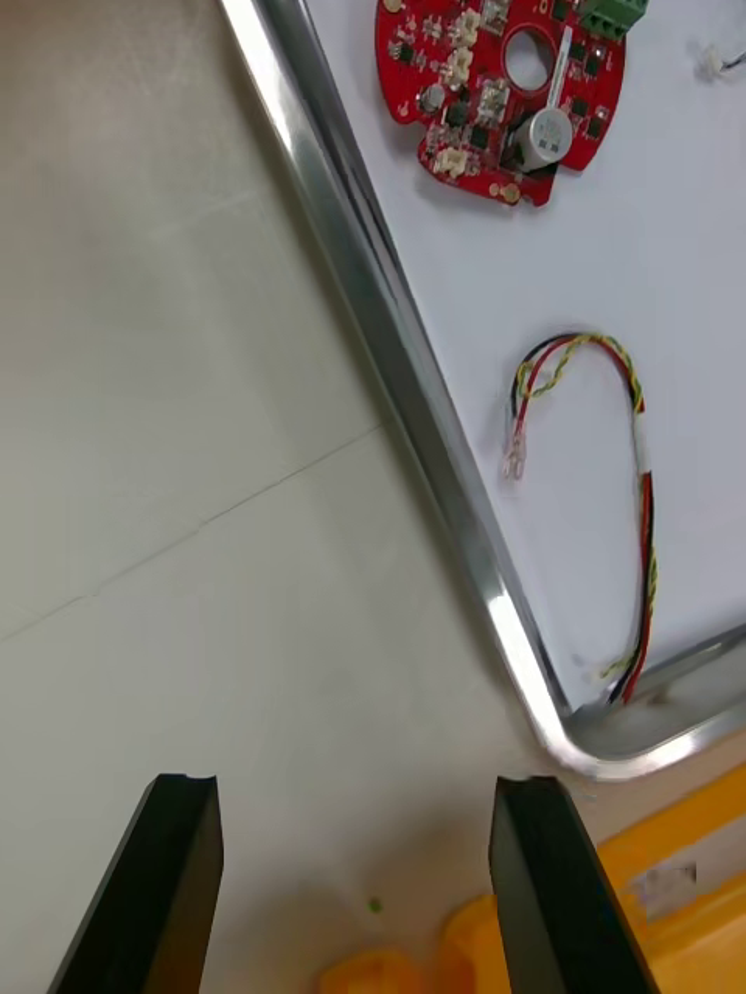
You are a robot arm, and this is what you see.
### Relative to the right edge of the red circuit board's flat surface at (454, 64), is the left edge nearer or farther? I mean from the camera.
nearer

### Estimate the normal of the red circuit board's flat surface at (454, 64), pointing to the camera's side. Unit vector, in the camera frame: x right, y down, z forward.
(0.26, 0.25, -0.93)

